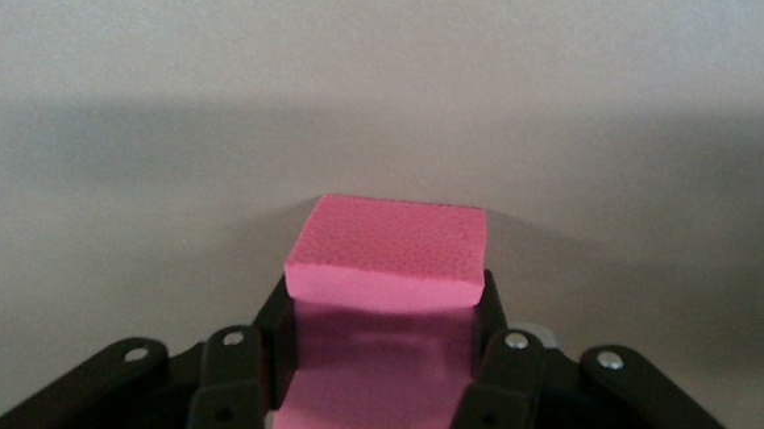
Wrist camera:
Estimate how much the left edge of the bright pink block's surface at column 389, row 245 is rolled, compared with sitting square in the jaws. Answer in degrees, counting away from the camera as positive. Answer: -7
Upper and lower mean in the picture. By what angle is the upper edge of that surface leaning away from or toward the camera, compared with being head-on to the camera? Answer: 60 degrees away
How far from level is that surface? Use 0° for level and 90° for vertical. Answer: 83 degrees
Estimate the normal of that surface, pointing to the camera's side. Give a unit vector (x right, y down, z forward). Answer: (0.08, -0.89, -0.45)
